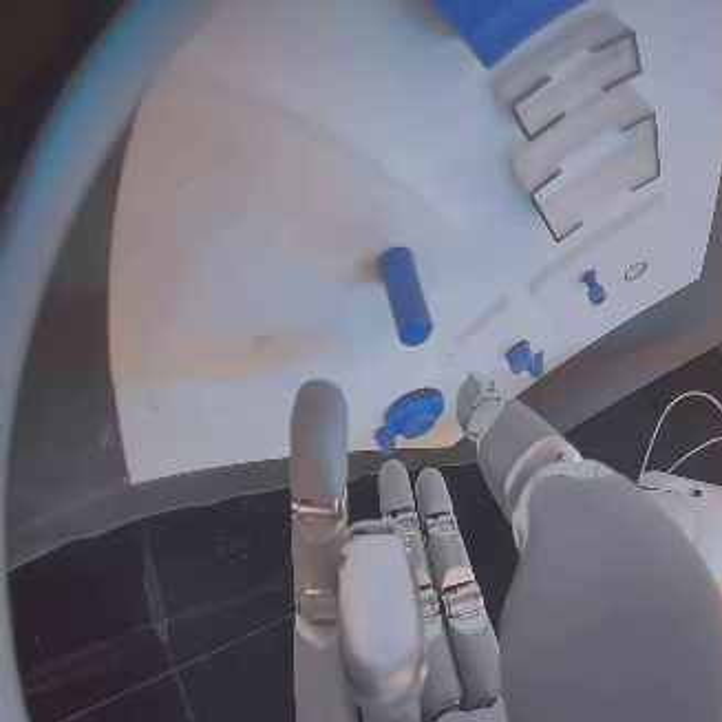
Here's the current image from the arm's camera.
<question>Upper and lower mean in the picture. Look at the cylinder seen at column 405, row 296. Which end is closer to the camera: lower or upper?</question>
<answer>The lower end</answer>
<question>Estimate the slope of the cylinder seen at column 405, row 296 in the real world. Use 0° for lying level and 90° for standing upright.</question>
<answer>90 deg</answer>
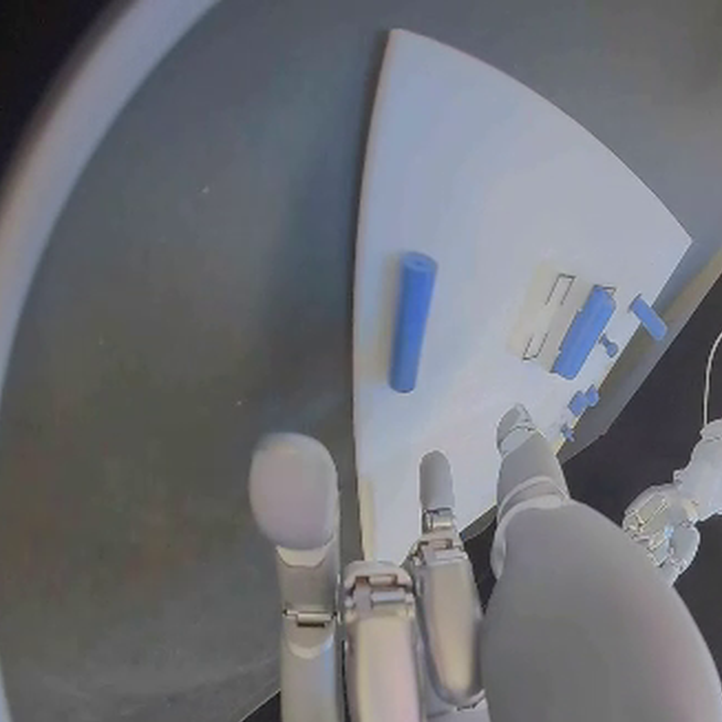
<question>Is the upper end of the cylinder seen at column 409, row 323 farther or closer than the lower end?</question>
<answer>Closer</answer>
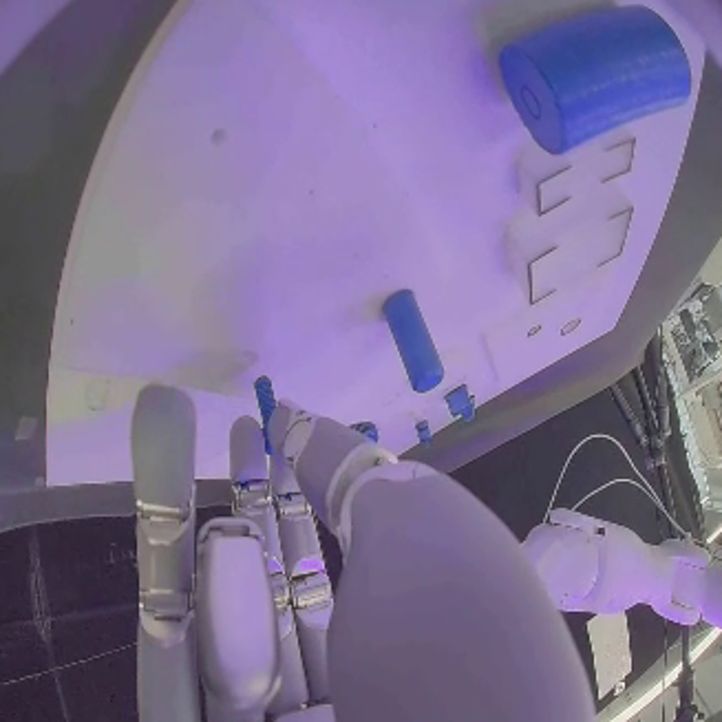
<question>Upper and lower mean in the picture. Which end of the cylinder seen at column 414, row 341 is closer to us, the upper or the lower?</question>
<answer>The lower end</answer>
